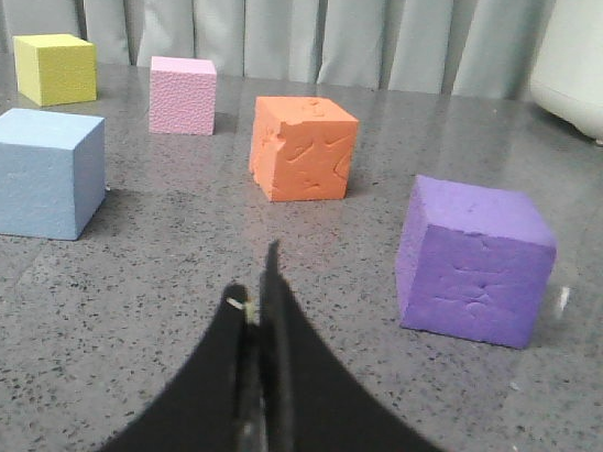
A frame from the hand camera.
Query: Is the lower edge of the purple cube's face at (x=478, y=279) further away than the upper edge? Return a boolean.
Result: True
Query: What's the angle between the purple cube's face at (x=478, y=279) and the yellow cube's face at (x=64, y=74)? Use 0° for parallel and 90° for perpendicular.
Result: 50°.
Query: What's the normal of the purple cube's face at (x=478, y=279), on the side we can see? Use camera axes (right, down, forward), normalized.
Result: [-0.10, 0.44, -0.89]
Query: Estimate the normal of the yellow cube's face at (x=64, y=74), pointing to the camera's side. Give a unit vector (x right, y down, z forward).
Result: [0.68, 0.43, -0.59]
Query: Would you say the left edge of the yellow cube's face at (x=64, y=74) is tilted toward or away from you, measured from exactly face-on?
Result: Toward.
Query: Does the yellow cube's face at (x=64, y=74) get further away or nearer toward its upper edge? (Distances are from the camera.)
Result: Nearer.
